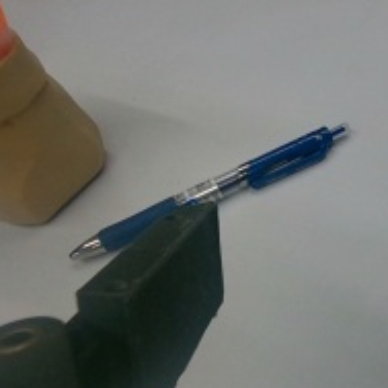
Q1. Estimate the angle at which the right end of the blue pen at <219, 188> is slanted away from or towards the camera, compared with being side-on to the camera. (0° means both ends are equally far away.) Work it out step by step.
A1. Ends: right <350, 133>; left <67, 251>
Axis, left to right (right, down, forward): [0.91, -0.40, -0.08]
Result: 2 degrees towards

